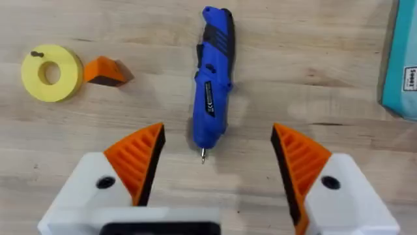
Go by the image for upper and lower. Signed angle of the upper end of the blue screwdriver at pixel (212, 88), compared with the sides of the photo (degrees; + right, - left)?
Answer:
6
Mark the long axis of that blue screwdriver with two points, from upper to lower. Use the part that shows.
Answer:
(221, 7) and (204, 163)
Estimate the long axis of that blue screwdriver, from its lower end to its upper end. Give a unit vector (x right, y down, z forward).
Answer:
[0.11, -0.99, -0.01]
